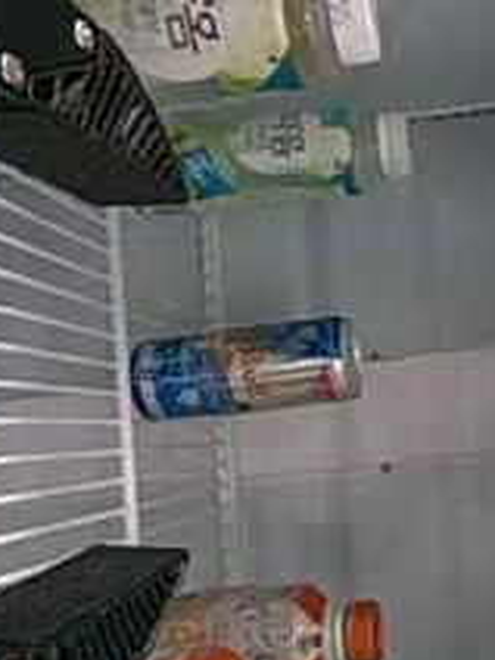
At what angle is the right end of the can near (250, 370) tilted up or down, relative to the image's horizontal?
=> Up by 9°.
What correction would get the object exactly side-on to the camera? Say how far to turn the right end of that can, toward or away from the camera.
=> Turn it away from the camera by 18°.
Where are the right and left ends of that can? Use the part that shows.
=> (359, 352) and (132, 389)
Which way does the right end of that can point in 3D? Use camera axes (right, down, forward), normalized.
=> (0.94, -0.17, -0.30)
